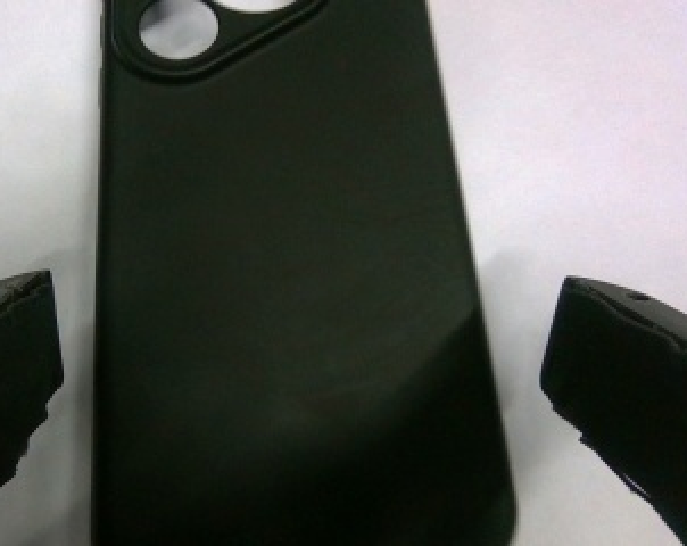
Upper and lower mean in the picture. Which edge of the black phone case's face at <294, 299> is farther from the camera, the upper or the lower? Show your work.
Normal (right, down, forward): (0.22, -0.22, -0.95)
Result: Upper

